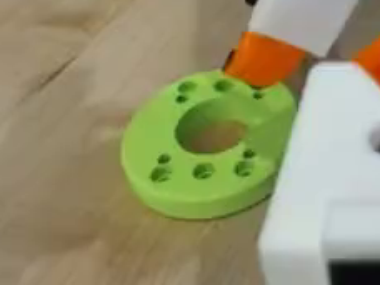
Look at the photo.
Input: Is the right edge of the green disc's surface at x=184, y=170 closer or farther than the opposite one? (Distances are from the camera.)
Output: closer
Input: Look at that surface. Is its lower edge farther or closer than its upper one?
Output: closer
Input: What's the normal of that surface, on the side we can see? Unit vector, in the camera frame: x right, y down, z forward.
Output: x=-0.21, y=-0.63, z=-0.75
